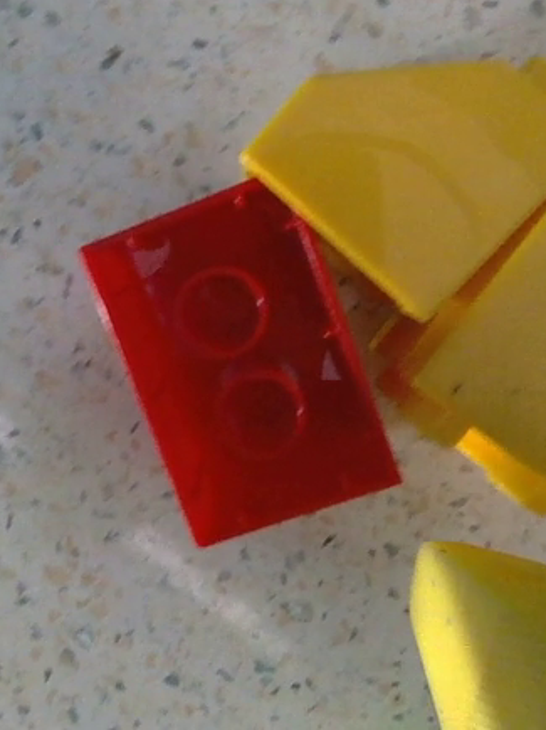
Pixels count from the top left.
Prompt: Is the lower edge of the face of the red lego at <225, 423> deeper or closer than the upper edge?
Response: Deeper.

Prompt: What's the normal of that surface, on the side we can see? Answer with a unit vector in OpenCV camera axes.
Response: x=0.04, y=0.14, z=-0.99

